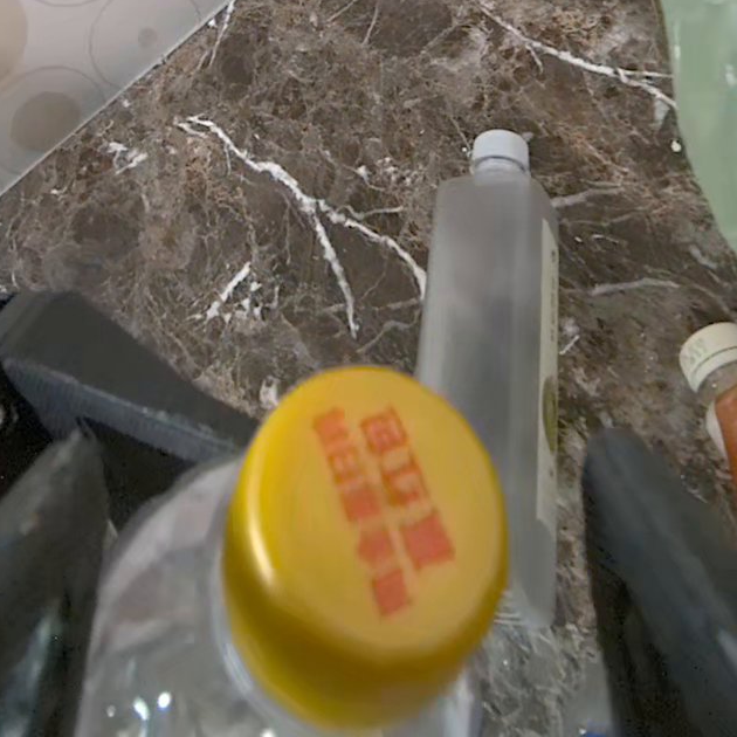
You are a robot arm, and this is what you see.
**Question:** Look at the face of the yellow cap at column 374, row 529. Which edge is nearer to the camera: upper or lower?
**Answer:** the lower edge

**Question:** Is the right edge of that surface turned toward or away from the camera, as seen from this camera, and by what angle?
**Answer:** 7° away from the camera

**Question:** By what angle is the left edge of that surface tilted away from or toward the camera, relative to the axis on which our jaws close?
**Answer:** 4° toward the camera

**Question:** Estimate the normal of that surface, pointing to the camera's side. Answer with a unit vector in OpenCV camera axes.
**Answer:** (0.11, -0.36, -0.93)

